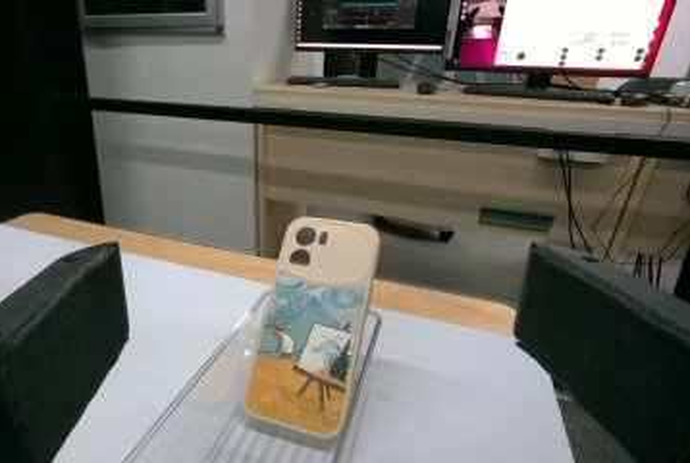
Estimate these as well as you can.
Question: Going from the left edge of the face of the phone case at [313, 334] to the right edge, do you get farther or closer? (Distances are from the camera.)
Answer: closer

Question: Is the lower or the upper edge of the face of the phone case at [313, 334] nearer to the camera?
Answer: the lower edge

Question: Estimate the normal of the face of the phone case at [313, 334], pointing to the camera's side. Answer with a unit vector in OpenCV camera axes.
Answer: (-0.11, -0.40, -0.91)

